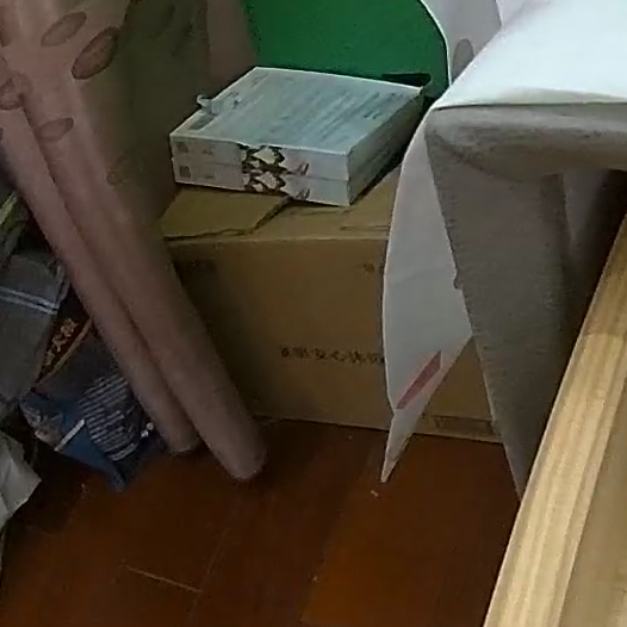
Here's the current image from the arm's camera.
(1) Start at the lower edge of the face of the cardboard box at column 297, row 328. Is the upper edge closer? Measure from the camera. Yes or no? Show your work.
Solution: Normal (right, down, forward): x=-0.39, y=0.71, z=-0.58
Result: Yes
